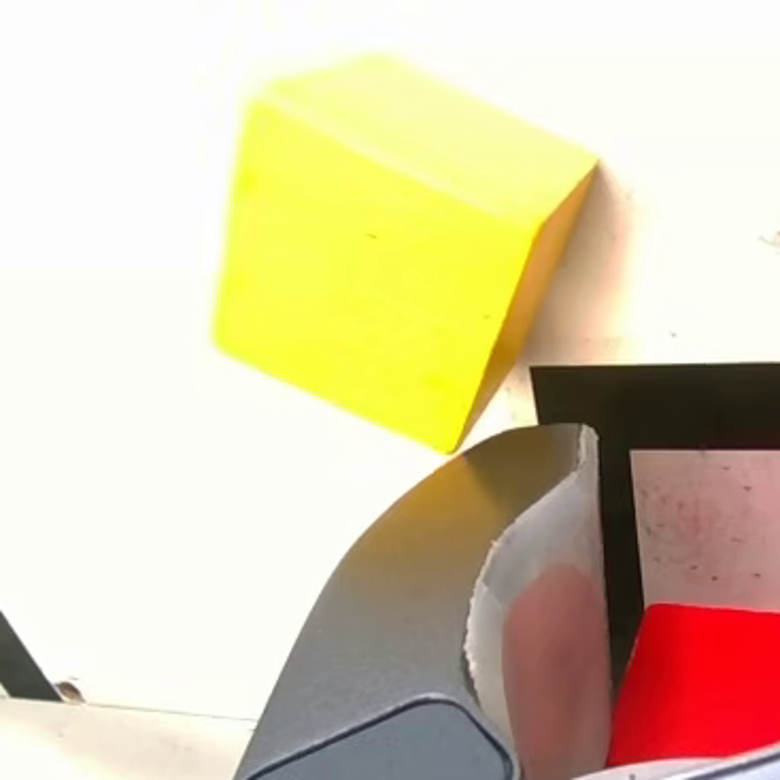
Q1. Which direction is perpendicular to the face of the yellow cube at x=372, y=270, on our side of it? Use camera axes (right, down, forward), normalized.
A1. (-0.37, 0.42, -0.83)

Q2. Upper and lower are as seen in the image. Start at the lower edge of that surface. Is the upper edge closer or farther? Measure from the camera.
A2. Closer

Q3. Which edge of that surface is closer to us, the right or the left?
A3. Right

